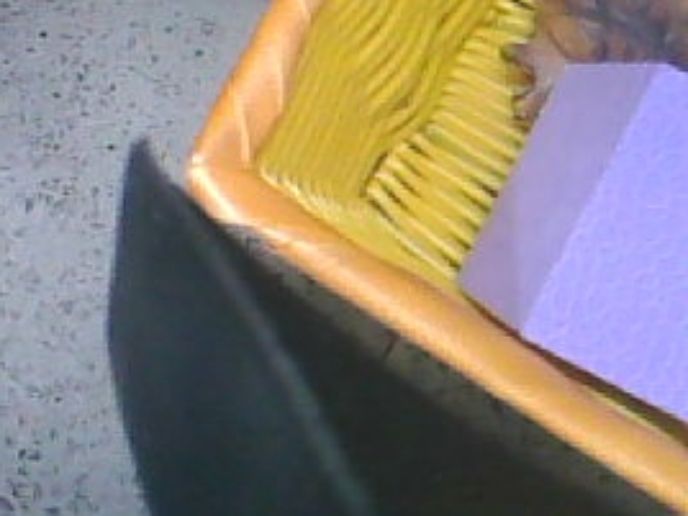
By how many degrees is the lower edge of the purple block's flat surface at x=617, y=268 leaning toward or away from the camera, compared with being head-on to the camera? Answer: away from the camera by 7 degrees
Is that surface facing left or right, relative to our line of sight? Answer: right
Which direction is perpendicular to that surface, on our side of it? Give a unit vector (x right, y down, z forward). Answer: [0.11, 0.13, -0.99]
